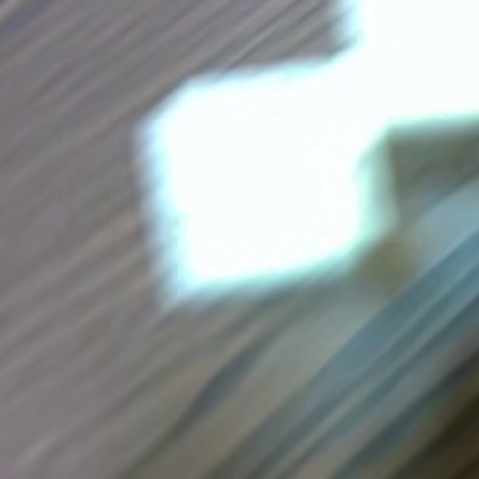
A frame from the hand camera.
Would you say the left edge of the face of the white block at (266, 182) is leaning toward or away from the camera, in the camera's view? away
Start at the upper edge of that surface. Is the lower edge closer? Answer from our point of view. yes
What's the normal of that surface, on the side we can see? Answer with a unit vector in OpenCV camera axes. [-0.43, -0.16, -0.89]
